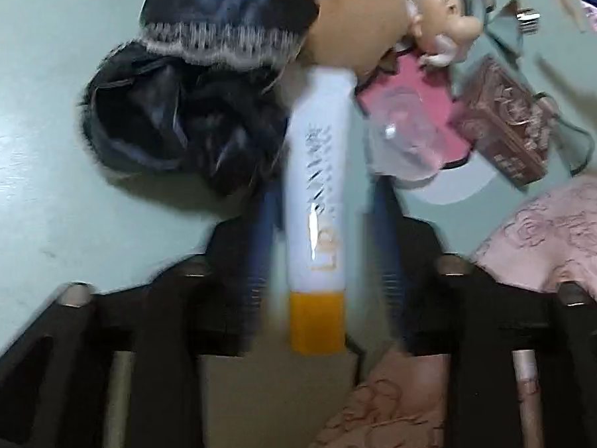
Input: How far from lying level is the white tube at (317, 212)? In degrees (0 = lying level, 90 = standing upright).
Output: 6°.
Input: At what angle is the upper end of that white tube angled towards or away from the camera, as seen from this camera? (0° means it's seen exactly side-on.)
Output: 5° away from the camera.
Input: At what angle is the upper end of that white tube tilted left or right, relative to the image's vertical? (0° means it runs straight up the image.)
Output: 2° right.
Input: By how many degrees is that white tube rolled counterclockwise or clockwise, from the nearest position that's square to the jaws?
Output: 3° clockwise.
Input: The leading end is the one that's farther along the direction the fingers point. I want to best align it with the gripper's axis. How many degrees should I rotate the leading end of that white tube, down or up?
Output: Turn it 53° down.
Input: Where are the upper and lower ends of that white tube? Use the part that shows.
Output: (323, 67) and (312, 355)
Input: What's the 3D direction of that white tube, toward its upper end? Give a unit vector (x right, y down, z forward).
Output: (0.05, -1.00, 0.04)
